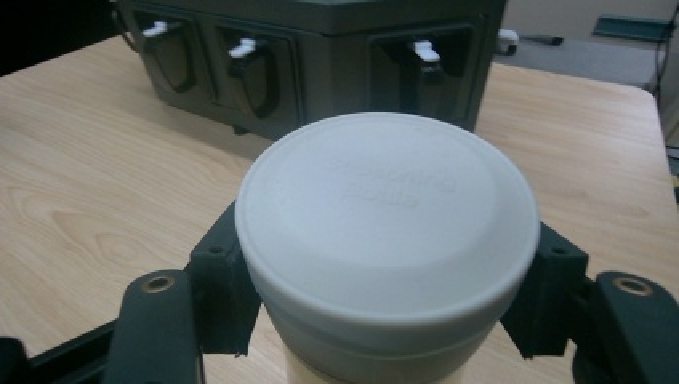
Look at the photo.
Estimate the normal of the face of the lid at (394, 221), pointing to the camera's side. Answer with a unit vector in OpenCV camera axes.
[-0.01, -0.70, -0.71]

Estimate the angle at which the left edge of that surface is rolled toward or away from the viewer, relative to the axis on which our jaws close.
Away by 1 degree.

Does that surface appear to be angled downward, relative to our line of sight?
No.

